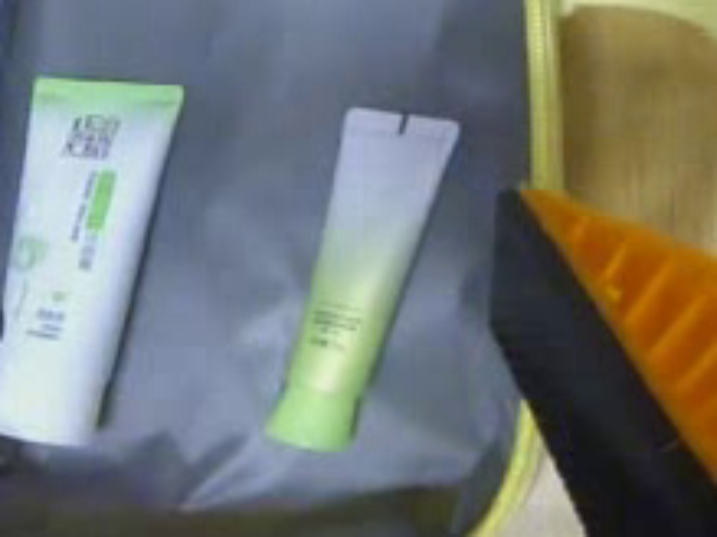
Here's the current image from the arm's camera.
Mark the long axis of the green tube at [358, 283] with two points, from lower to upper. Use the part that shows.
[307, 450] and [403, 112]
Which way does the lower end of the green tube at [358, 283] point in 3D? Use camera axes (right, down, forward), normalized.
x=-0.21, y=0.97, z=0.12
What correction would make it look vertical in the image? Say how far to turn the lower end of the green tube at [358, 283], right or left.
turn it right by 16 degrees
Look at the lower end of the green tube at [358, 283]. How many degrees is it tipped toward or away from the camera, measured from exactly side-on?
away from the camera by 8 degrees
